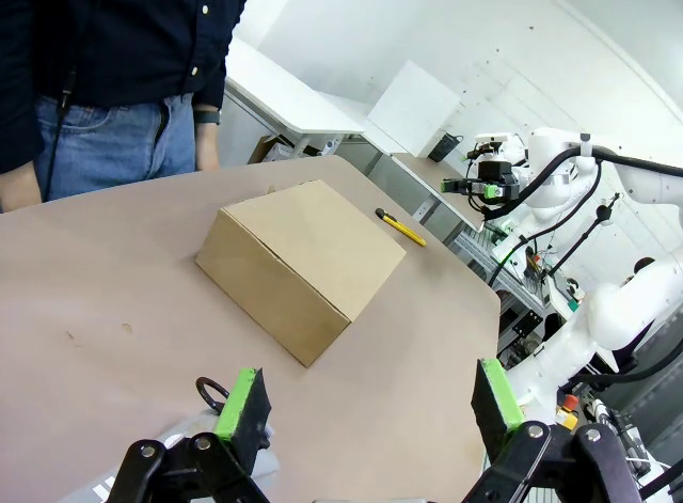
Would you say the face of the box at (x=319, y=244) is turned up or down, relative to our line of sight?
Up
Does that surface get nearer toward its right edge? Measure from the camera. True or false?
False
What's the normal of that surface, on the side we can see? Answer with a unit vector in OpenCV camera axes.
[0.55, -0.70, -0.45]
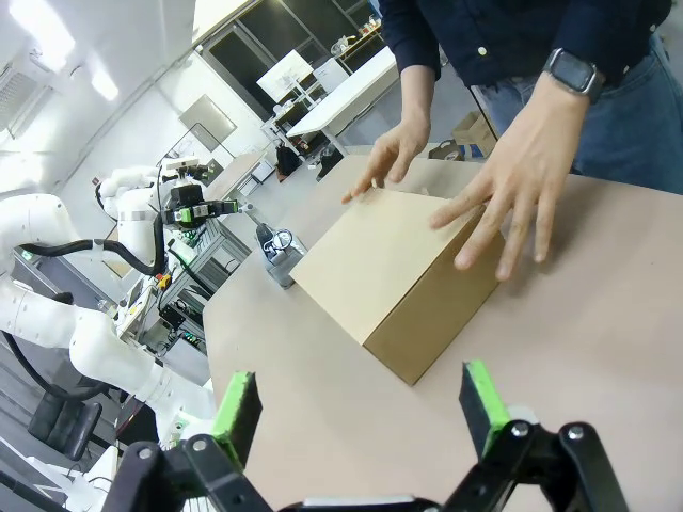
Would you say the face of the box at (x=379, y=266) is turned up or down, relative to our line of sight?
Up
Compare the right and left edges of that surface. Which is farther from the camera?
The left edge
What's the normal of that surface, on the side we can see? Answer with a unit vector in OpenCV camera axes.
[-0.62, -0.64, -0.46]
